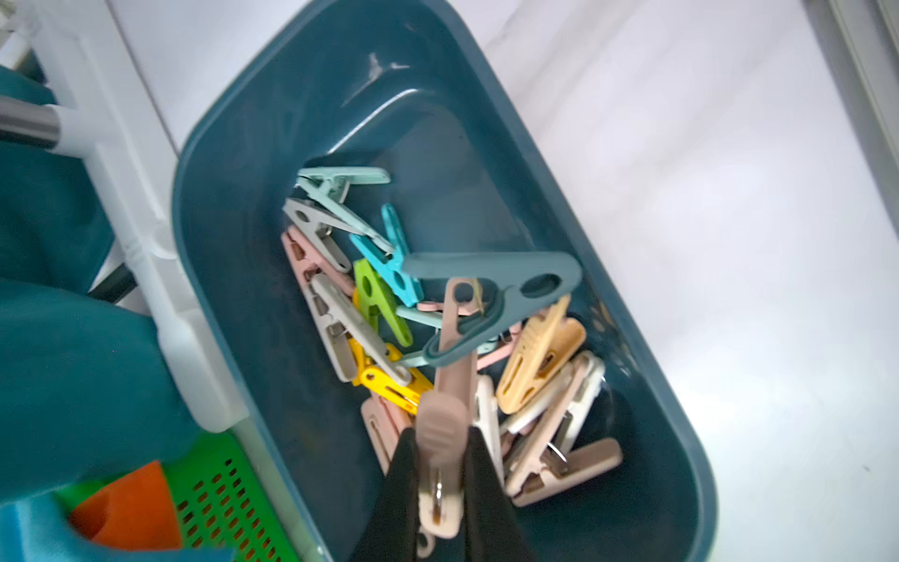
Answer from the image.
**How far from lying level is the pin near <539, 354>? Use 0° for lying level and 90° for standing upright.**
8 degrees

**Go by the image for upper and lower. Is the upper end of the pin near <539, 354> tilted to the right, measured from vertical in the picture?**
yes

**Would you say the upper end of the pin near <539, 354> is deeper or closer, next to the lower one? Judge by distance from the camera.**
closer

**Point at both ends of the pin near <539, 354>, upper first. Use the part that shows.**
<578, 301> and <500, 408>

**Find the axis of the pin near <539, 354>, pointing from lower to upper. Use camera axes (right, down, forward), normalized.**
x=0.48, y=-0.81, z=-0.35

